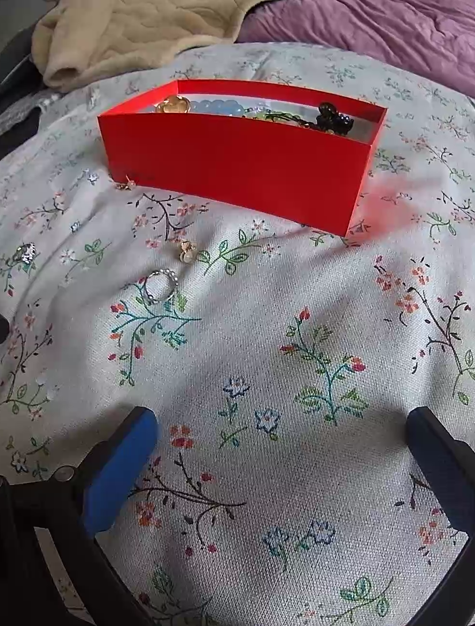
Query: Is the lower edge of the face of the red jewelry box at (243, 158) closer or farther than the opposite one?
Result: Farther.
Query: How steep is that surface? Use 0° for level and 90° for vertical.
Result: 87°.
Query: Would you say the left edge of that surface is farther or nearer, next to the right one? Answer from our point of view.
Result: Farther.
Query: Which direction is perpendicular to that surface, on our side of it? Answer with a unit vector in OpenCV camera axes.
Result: x=-0.44, y=0.74, z=-0.50
